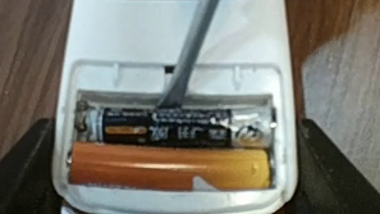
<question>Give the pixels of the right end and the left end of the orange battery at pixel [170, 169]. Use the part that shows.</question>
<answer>[270, 169] and [70, 161]</answer>
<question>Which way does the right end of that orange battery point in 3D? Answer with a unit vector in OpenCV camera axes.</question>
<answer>[1.00, 0.04, 0.08]</answer>
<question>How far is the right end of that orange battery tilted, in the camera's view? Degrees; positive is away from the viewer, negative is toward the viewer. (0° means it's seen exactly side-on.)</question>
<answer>3</answer>
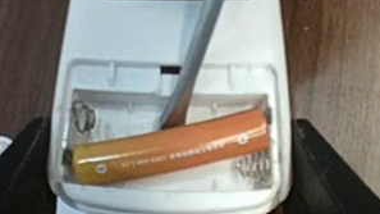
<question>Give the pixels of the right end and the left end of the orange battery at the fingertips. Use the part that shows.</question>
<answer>[268, 126] and [71, 167]</answer>
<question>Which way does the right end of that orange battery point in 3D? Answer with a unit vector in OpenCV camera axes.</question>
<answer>[0.97, -0.22, 0.09]</answer>
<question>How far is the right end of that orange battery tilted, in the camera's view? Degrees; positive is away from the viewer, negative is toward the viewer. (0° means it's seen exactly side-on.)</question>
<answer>1</answer>
